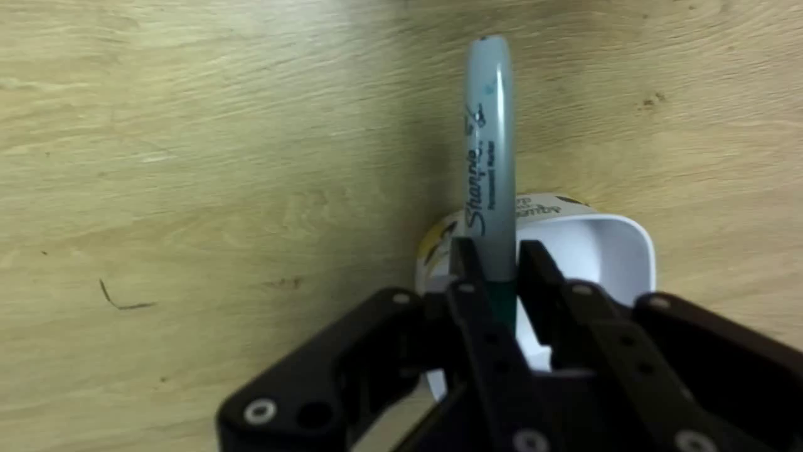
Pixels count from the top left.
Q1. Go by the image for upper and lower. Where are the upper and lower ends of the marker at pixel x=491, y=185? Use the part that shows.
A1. x=483, y=36 and x=500, y=326

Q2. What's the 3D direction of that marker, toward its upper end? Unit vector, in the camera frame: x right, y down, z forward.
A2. [-0.06, -1.00, -0.01]

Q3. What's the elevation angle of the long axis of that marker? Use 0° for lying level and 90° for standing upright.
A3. 23°.

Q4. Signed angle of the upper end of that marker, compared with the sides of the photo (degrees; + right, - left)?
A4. -3

